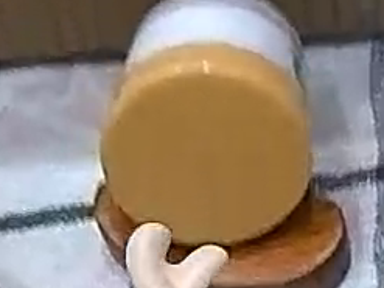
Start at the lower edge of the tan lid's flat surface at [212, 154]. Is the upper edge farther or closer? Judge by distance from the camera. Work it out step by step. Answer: Normal (right, down, forward): x=-0.08, y=0.48, z=-0.87
Result: closer
